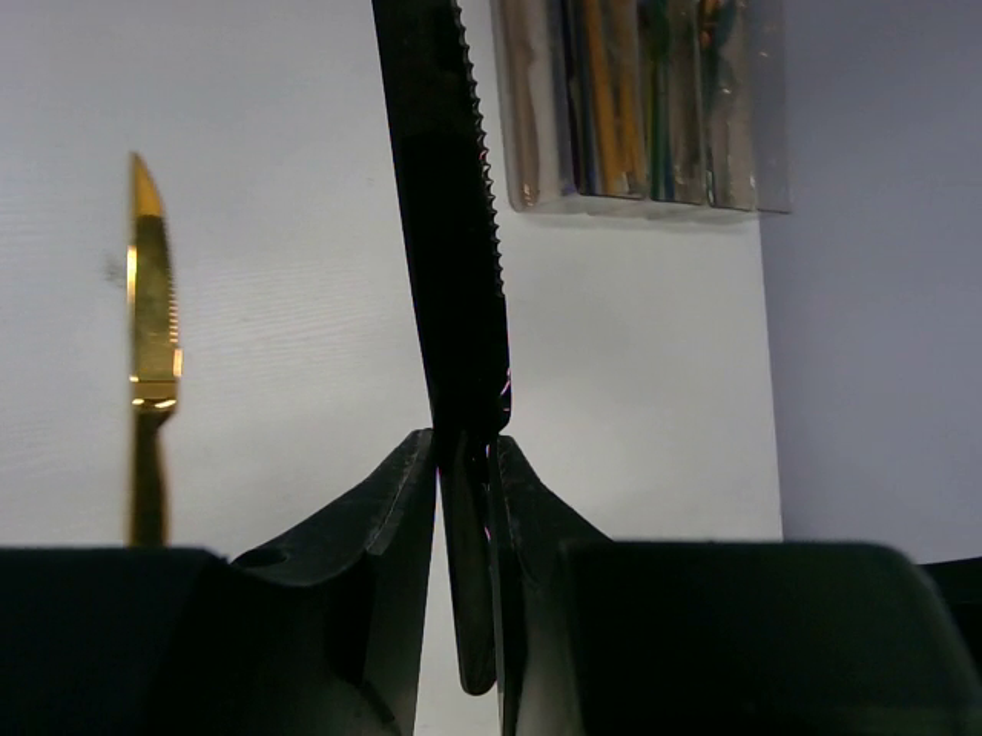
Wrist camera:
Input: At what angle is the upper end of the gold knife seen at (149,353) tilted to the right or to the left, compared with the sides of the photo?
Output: 0 degrees
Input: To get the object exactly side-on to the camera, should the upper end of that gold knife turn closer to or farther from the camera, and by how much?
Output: turn it closer to the camera by 1 degree
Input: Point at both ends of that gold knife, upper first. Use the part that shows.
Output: (150,156) and (151,546)
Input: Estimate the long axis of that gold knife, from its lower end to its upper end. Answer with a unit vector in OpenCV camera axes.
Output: [0.01, -1.00, 0.00]
